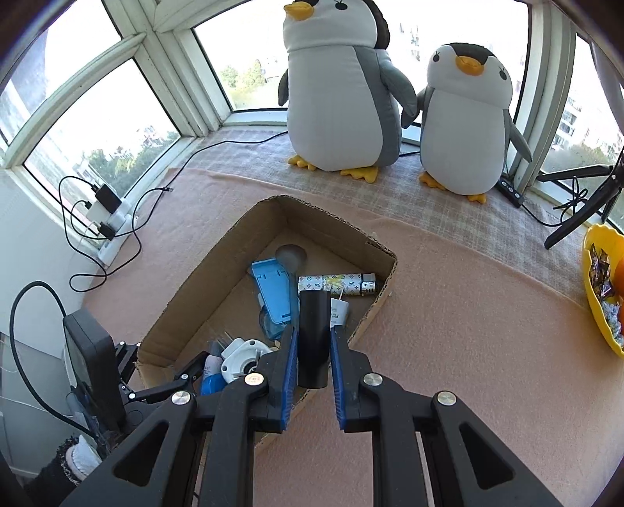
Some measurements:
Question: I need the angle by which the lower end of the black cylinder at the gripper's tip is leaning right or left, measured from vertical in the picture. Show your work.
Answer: Ends: lower (x=309, y=388); upper (x=318, y=289)
Result: Left by 5°

